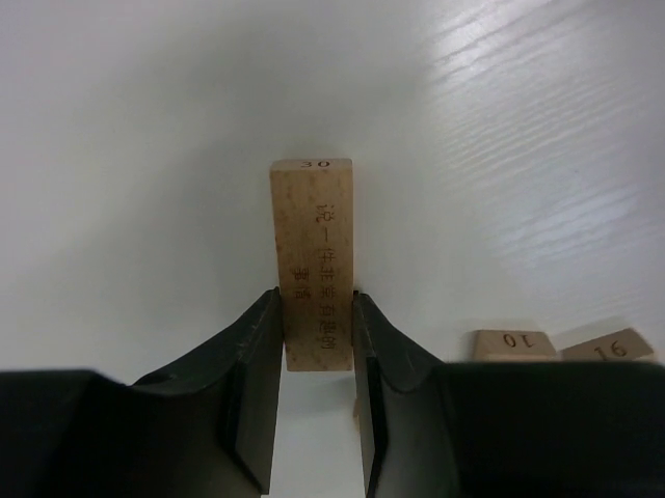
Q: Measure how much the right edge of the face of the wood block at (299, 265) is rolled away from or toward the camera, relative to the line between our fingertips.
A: 2° toward
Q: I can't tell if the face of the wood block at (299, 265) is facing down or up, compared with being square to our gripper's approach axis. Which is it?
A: Up
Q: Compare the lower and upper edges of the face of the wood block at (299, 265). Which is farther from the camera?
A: Lower
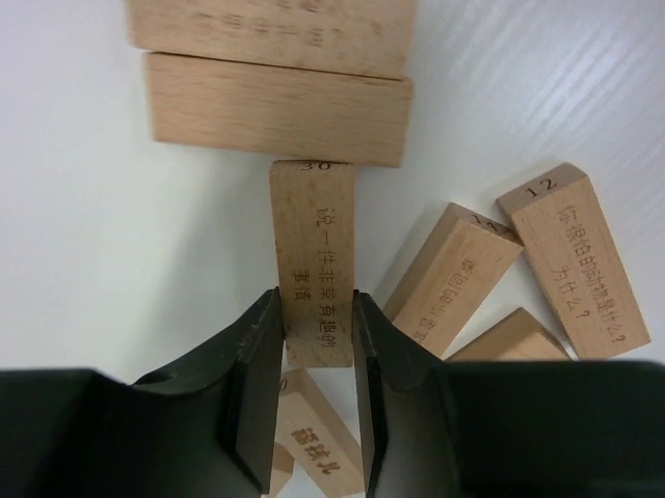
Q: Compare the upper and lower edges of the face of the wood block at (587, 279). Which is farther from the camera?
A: Lower
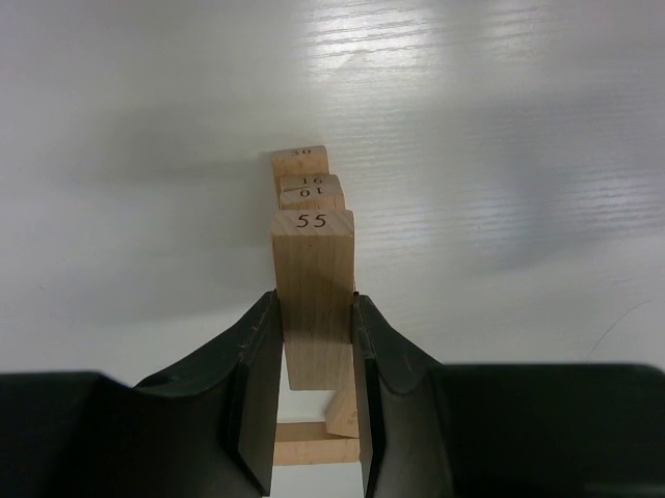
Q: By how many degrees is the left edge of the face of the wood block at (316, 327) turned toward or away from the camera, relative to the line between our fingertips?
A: 1° away
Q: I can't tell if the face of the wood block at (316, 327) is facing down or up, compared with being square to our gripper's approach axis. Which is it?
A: Up
